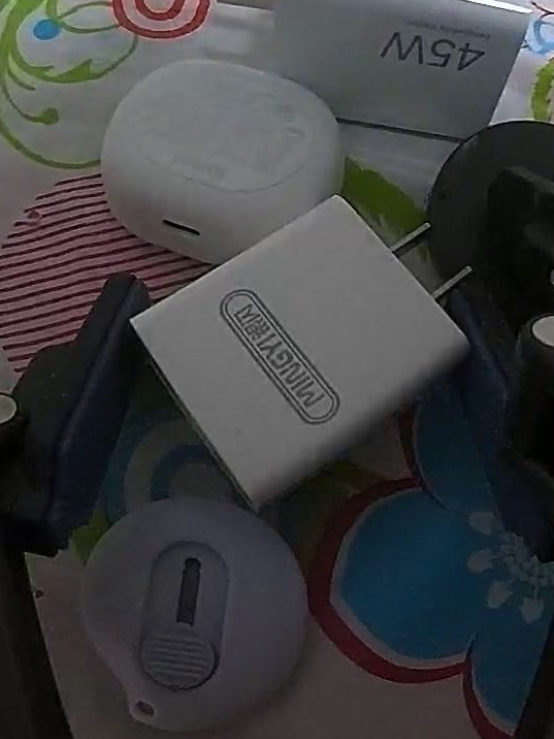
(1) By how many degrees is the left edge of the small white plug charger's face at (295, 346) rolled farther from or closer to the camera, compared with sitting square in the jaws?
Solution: Closer by 1°.
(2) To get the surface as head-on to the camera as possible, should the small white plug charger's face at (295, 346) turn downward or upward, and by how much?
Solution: Turn it down by 16°.
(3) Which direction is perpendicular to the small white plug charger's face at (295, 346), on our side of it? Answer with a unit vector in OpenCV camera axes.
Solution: (0.02, -0.24, -0.97)
